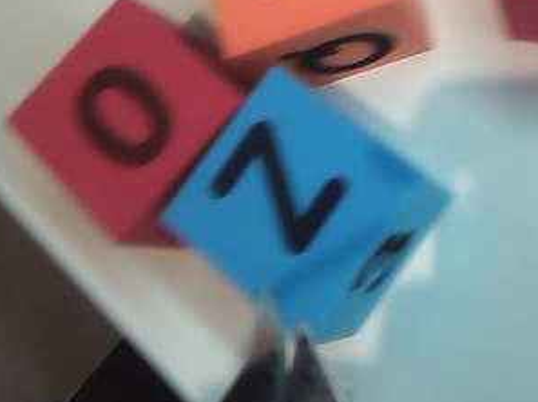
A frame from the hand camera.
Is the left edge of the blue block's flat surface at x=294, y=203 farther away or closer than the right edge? Farther away
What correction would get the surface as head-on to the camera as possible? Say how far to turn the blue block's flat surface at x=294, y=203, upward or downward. Turn it 5° down
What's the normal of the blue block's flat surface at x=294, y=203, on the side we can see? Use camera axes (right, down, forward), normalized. [-0.36, -0.09, -0.93]
